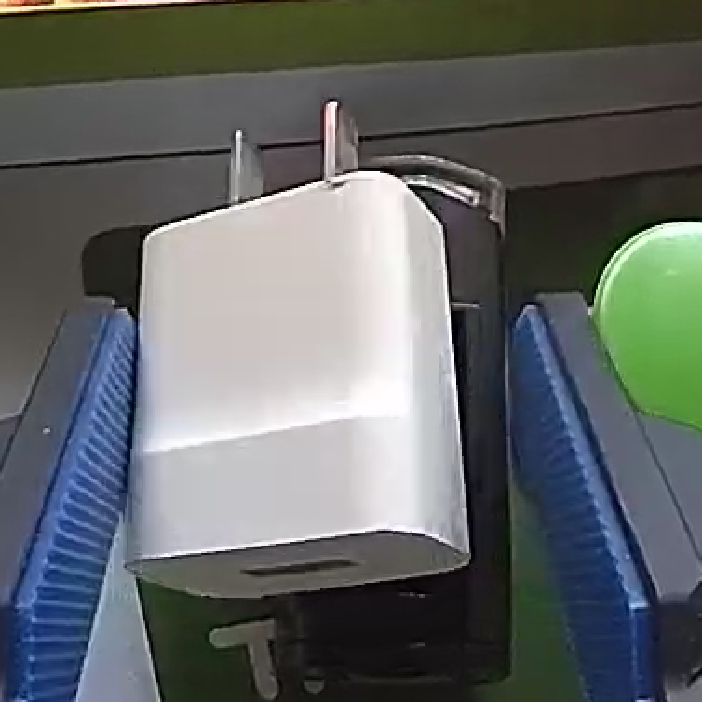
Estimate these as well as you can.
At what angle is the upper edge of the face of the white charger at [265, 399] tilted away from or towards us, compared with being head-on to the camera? away from us by 21°
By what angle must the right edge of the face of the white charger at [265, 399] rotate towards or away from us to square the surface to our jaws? turn it away from us by 23°
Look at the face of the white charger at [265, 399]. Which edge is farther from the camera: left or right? the left edge
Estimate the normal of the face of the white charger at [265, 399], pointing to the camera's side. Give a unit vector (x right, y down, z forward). [-0.35, -0.36, -0.87]
